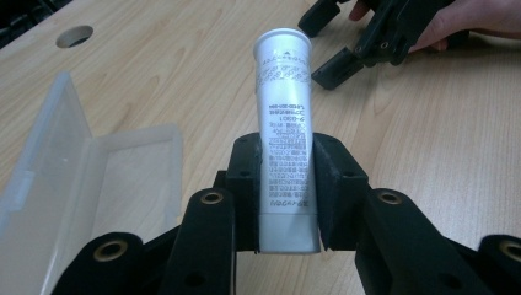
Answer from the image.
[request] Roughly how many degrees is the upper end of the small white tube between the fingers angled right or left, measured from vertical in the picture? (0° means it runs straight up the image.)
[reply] 3° left.
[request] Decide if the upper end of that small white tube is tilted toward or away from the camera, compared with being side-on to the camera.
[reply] Away from the camera.
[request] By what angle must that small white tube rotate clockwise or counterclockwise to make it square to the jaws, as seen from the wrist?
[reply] Turn it 1° clockwise.
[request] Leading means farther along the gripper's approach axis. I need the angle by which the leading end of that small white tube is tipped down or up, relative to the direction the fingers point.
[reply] 50° up.
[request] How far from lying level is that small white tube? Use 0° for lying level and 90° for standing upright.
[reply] 12°.
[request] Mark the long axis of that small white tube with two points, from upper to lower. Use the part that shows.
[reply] 280,28 and 292,252
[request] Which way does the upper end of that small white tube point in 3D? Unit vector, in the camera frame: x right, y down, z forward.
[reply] x=-0.01, y=-0.93, z=0.37
